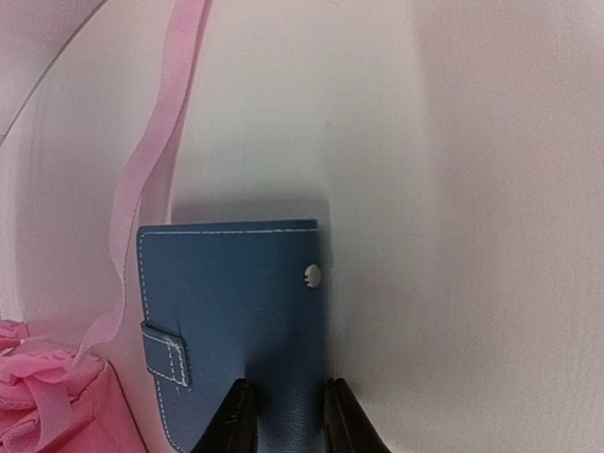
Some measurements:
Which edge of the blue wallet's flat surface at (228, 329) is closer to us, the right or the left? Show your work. Normal (right, down, forward): [-0.46, 0.00, -0.89]
Result: the right edge
